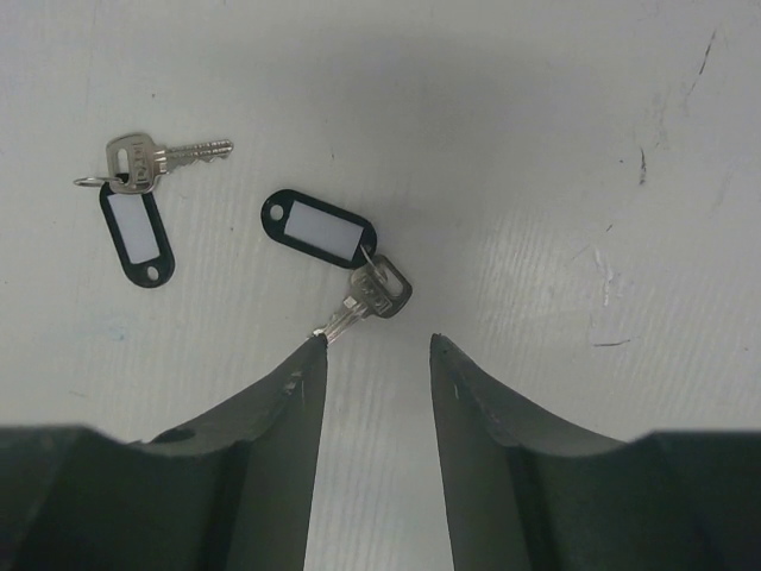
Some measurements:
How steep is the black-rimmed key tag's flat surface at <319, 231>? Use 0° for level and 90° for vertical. 1°
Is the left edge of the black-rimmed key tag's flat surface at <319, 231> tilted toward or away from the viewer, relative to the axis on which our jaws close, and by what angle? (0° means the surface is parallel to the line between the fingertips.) away from the viewer by 6°
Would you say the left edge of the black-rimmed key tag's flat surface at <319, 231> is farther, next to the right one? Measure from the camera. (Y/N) Y
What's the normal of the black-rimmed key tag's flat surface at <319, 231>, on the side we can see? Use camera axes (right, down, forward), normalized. x=-0.11, y=0.16, z=-0.98
